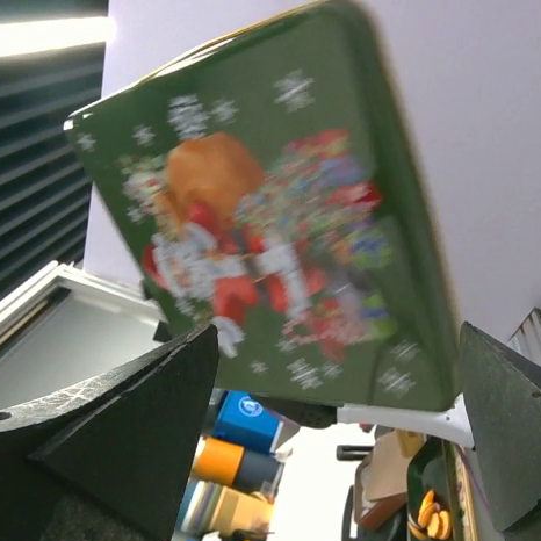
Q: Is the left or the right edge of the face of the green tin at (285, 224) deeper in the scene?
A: The left edge.
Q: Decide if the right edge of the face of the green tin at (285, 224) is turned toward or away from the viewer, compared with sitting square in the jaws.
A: Toward the viewer.
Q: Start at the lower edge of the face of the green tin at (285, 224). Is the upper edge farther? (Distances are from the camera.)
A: No.
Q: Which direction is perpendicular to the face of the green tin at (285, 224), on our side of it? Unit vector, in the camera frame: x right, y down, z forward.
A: x=-0.56, y=0.46, z=-0.68
